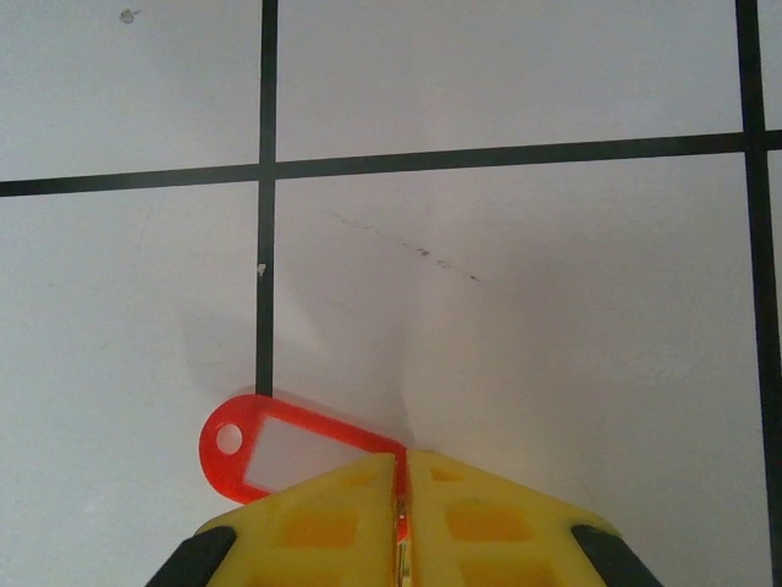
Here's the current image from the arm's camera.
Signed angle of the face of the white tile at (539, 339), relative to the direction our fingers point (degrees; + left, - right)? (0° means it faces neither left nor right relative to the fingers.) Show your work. Normal (right, down, forward): [-0.16, -0.09, -0.98]
Fingers: [0.00, -0.44, 0.90]
Result: 9
